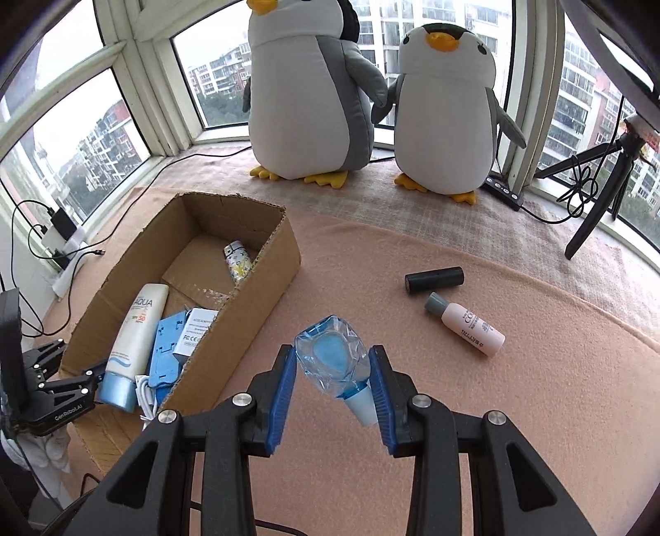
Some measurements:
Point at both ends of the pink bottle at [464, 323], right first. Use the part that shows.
[500, 348] and [428, 298]
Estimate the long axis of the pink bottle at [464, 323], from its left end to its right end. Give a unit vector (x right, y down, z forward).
(0.67, 0.47, -0.58)
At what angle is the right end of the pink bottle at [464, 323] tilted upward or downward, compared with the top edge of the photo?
35° down.
